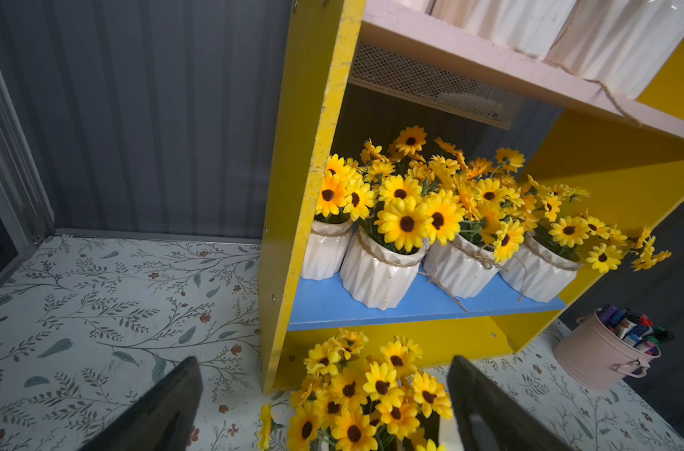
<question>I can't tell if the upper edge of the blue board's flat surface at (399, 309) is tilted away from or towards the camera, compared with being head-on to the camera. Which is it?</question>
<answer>away</answer>
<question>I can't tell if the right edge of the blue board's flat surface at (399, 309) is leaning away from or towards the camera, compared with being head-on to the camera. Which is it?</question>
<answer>away</answer>
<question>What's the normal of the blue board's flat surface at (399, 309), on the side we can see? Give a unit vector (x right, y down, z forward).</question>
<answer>[0.28, -0.80, -0.52]</answer>
